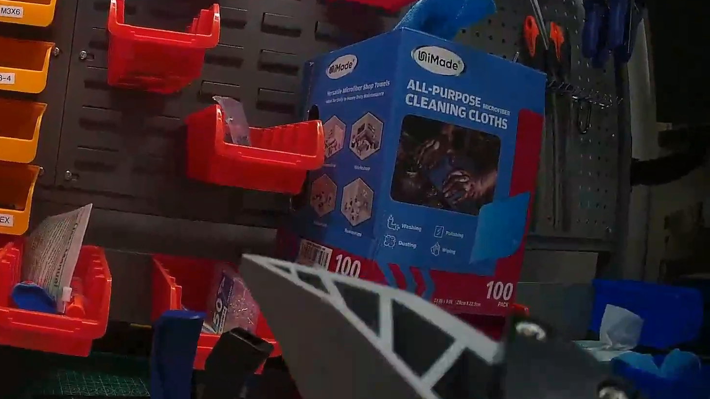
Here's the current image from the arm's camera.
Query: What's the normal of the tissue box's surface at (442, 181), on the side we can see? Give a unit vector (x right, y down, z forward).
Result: x=0.53, y=0.10, z=-0.84
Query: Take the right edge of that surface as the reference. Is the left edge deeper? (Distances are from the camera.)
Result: No.
